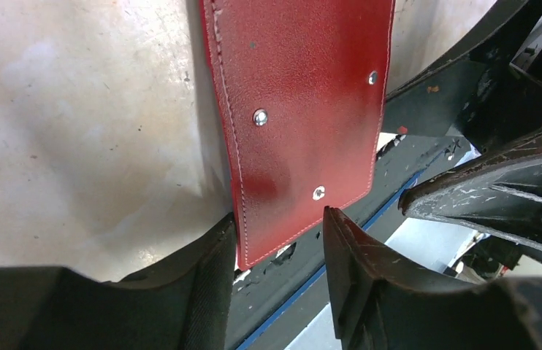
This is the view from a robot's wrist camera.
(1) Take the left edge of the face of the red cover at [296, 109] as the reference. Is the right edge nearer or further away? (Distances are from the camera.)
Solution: Further away.
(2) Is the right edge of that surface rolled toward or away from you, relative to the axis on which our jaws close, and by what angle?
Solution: Away by 40°.
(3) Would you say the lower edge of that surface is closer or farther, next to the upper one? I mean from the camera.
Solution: Farther.
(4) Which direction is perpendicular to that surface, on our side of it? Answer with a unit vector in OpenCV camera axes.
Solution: [0.62, 0.39, -0.68]
